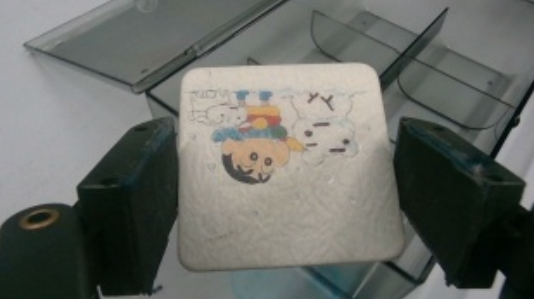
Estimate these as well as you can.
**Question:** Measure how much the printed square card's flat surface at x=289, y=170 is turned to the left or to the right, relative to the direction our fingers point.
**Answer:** 1° to the right

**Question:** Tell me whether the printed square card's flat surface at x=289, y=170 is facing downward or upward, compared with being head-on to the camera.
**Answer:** upward

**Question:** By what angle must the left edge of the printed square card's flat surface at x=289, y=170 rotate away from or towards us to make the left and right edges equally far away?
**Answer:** turn it 4° away from us

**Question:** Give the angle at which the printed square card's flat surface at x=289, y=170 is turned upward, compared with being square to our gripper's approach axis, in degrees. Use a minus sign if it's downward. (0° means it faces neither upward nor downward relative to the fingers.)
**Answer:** 38

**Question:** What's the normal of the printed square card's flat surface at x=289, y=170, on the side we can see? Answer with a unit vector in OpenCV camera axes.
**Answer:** [0.01, -0.40, -0.91]

